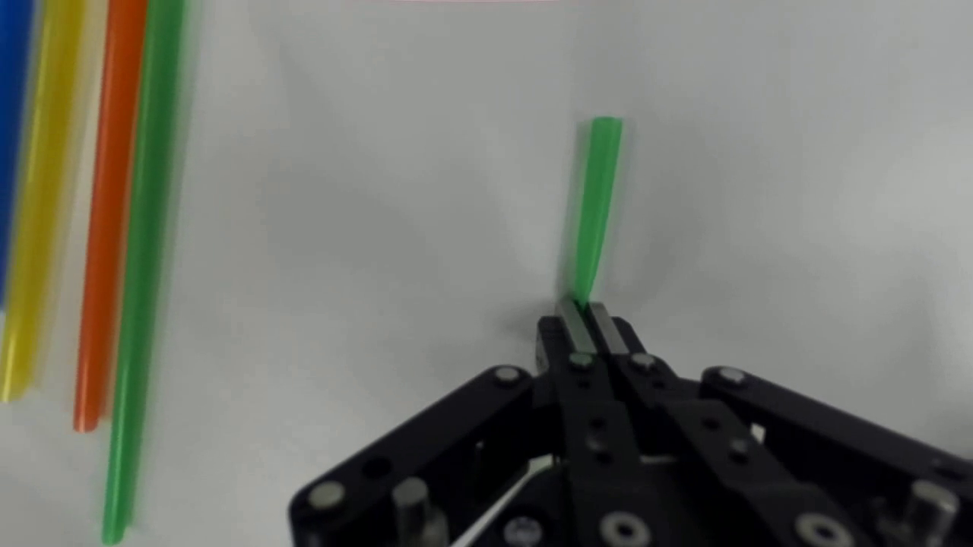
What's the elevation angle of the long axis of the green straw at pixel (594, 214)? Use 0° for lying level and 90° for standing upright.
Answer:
1 deg
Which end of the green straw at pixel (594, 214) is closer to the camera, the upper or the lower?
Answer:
the upper end
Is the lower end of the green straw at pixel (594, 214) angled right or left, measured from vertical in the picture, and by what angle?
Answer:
left by 9 deg
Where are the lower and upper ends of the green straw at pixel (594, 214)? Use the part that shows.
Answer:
(580, 306) and (609, 117)
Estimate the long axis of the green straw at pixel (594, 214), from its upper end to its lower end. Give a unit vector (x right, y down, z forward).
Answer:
x=-0.06, y=0.90, z=0.43
